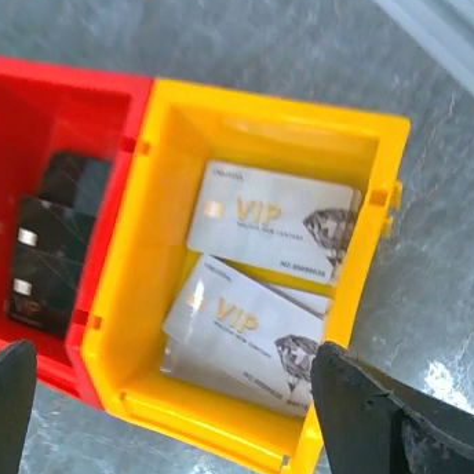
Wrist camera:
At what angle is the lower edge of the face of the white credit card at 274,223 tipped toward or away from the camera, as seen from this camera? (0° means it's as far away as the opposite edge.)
8° toward the camera
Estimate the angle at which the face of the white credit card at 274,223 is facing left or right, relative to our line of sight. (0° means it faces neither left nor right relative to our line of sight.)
10° left
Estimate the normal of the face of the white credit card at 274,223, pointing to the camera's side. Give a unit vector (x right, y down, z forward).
[-0.23, -0.11, -0.97]
